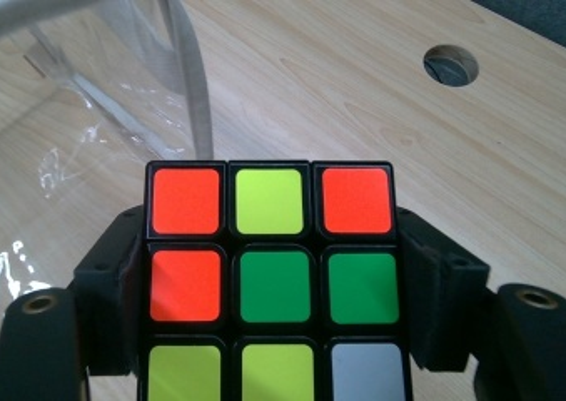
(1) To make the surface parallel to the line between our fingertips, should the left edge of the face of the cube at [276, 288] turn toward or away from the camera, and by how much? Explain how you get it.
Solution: Normal (right, down, forward): (0.13, -0.25, -0.96)
Line between the fingertips: (0.99, 0.01, 0.15)
Result: turn it toward the camera by 1°
